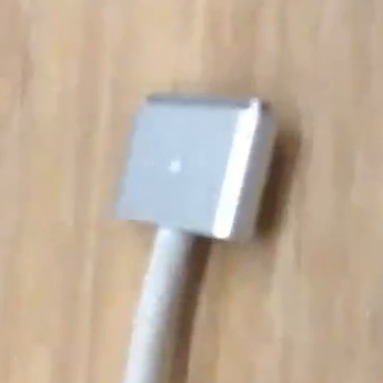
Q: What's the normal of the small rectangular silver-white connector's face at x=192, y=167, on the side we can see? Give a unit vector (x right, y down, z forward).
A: [-0.58, -0.21, -0.79]
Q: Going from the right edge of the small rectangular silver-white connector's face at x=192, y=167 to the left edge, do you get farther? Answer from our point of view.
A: yes
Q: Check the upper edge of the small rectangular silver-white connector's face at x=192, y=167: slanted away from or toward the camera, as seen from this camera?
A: away from the camera
